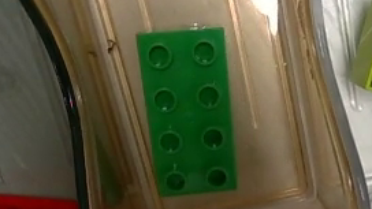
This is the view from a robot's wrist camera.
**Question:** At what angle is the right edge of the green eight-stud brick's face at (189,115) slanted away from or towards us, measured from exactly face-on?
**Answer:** towards us by 1 degree

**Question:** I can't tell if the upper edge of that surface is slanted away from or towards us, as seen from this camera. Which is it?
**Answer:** towards us

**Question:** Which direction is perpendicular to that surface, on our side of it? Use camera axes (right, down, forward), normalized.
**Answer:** x=-0.02, y=0.20, z=-0.98

